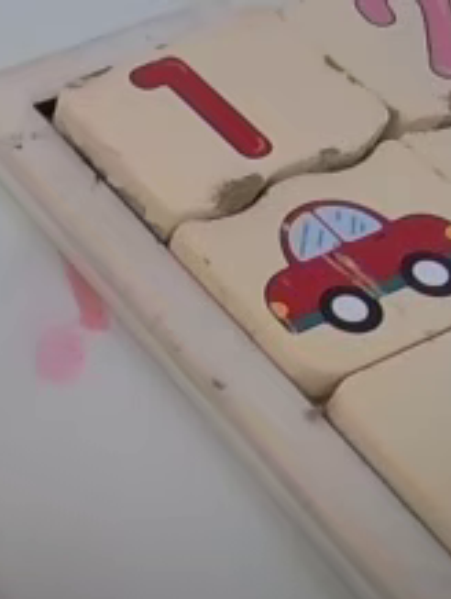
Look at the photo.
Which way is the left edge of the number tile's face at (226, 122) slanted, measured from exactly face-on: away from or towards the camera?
Towards the camera
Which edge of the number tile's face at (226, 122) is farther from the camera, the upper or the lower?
The upper edge
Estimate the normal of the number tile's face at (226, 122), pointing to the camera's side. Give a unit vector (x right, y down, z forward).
x=0.28, y=-0.68, z=-0.67
